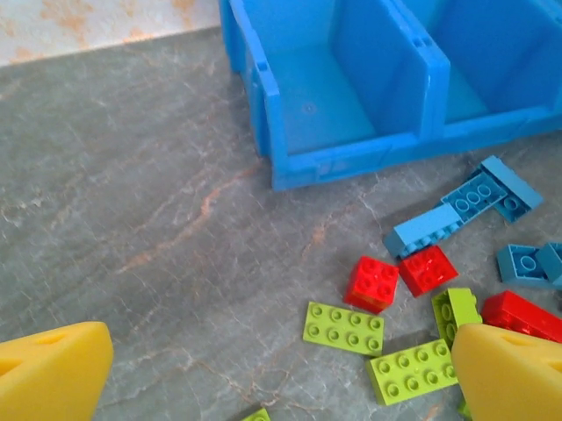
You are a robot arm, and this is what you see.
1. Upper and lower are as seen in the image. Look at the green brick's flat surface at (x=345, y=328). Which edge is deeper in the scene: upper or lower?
upper
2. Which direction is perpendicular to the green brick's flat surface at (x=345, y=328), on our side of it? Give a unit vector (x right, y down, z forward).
(0.04, -0.48, -0.88)
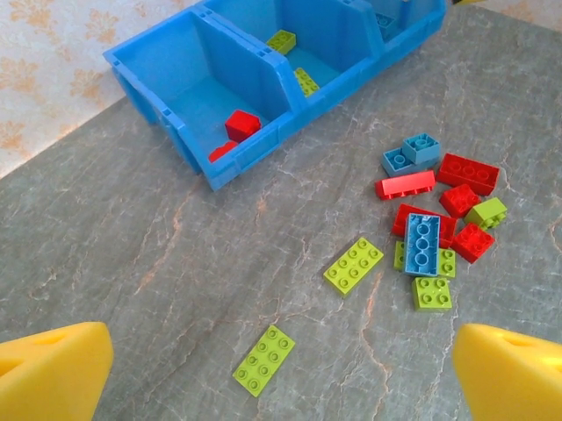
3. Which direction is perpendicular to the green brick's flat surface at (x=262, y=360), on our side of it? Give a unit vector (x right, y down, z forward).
(-0.07, -0.49, -0.87)
